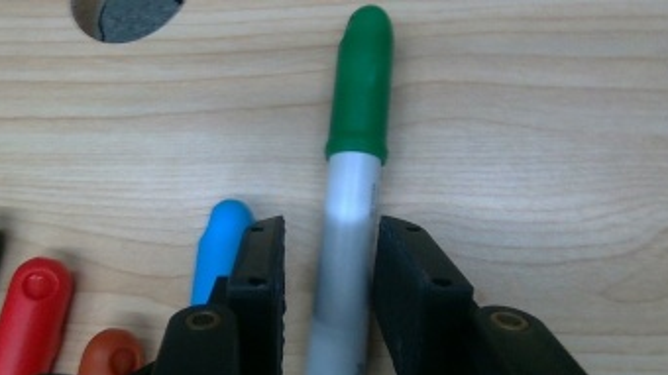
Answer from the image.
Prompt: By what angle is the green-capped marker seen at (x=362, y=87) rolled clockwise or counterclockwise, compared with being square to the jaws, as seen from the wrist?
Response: 8 degrees clockwise.

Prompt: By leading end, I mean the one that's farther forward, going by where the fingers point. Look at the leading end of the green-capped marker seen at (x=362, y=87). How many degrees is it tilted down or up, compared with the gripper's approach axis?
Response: 62 degrees up.

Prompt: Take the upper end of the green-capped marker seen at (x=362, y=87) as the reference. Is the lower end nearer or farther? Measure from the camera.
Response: Nearer.

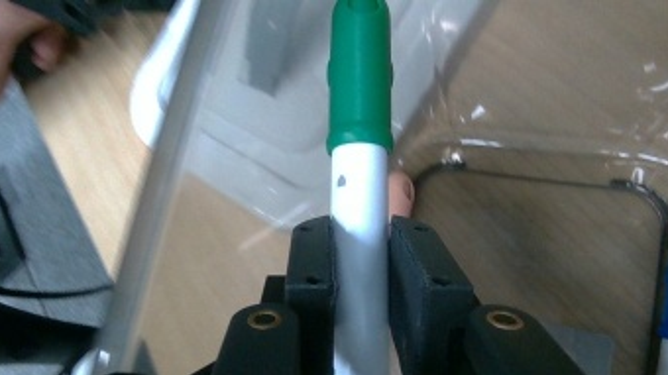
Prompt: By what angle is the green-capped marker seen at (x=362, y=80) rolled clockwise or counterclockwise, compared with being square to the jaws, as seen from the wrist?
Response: 1 degree clockwise.

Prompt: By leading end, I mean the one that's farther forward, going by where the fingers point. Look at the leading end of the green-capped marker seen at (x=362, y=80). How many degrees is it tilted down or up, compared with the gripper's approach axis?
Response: 65 degrees up.

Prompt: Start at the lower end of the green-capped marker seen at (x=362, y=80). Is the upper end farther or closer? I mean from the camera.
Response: Farther.

